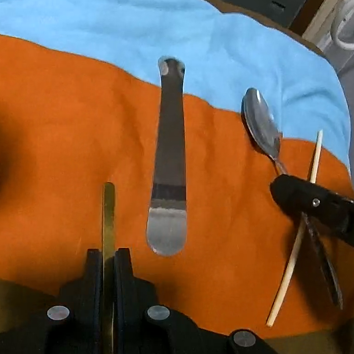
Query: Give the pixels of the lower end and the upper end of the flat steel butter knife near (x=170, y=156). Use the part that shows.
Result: (x=165, y=256) and (x=170, y=57)
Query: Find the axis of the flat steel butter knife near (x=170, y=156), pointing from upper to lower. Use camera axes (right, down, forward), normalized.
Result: (-0.02, 0.86, -0.52)
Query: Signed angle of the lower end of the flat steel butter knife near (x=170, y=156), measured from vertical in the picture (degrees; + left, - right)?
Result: 1
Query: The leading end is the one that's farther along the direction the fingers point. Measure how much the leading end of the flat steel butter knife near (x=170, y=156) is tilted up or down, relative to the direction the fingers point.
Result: up by 47°
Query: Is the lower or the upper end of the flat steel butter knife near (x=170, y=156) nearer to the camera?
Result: lower
